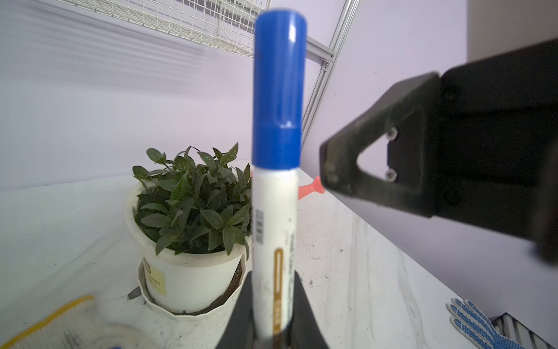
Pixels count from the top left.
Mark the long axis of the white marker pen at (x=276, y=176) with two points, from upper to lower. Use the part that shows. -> (x=282, y=10) and (x=269, y=348)
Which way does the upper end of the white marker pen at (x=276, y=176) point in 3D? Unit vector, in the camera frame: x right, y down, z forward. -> x=0.04, y=-0.98, z=-0.22
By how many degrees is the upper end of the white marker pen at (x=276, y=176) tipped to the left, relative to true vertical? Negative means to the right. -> 20
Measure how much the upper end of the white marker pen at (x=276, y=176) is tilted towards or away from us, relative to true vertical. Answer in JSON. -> {"direction": "away", "degrees": 14}
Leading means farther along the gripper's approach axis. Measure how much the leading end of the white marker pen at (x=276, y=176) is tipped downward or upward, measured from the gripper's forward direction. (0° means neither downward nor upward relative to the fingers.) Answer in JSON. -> {"direction": "up", "degrees": 75}
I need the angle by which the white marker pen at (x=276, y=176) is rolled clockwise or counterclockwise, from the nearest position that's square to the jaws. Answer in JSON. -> {"direction": "CW", "degrees": 2}
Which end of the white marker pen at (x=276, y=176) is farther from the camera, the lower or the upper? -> lower
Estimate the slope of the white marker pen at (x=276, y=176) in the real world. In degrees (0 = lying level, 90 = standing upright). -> 66°
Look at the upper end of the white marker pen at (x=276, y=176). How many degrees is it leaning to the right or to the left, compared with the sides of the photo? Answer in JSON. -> {"direction": "right", "degrees": 2}
